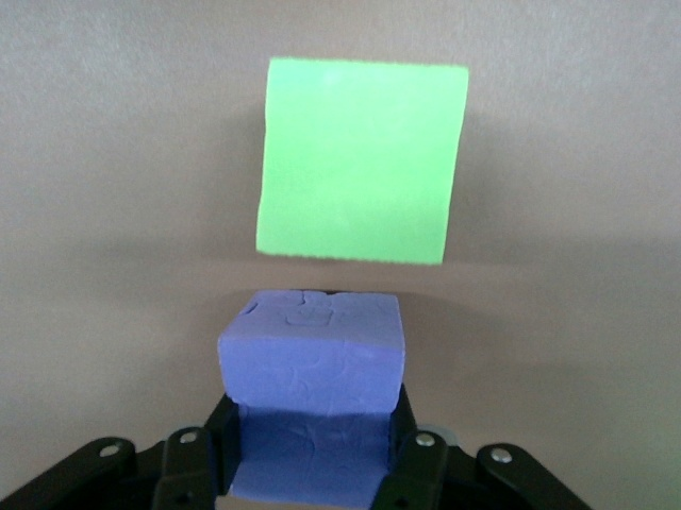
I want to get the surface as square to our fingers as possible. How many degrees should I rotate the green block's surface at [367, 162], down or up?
Turn it up by 10 degrees
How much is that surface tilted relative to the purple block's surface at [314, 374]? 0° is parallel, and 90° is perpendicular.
3 degrees
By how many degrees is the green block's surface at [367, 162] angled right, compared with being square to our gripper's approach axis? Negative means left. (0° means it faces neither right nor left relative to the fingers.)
-2
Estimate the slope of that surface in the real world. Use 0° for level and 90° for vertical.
1 degree
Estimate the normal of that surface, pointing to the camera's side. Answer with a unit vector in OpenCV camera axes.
[-0.04, 0.25, -0.97]
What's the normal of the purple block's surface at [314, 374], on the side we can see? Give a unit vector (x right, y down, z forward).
[-0.09, 0.26, -0.96]
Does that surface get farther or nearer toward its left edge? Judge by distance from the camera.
Farther
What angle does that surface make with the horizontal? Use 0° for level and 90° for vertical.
4 degrees
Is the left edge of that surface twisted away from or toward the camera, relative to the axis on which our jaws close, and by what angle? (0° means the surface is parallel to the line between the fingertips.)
Away from the camera by 5 degrees
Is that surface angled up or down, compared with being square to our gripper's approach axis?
Down
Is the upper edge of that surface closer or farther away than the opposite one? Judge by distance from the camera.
Closer
